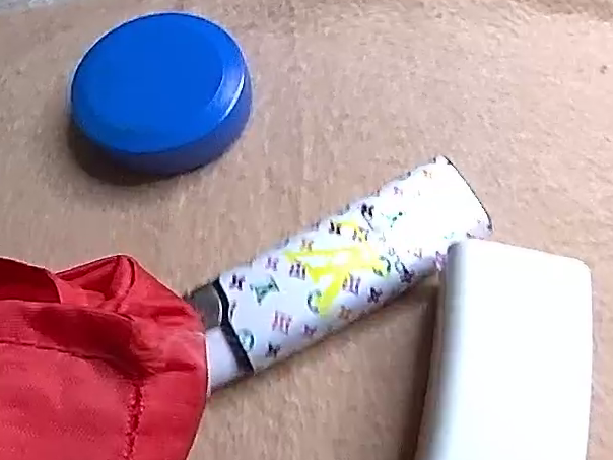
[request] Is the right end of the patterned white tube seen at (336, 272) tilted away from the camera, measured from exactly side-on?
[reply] yes
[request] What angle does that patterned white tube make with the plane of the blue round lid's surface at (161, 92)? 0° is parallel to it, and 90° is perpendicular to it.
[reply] 0°
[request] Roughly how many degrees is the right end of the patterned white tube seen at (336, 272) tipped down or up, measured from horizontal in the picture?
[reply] up by 29°
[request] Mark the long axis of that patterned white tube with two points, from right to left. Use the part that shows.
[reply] (475, 191) and (191, 349)
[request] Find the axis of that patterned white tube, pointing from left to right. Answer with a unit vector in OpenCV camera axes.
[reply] x=0.86, y=-0.47, z=0.20
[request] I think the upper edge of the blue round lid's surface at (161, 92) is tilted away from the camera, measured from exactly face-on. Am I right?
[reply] yes
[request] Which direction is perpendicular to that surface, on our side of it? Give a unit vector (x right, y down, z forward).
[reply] x=-0.01, y=-0.41, z=-0.91
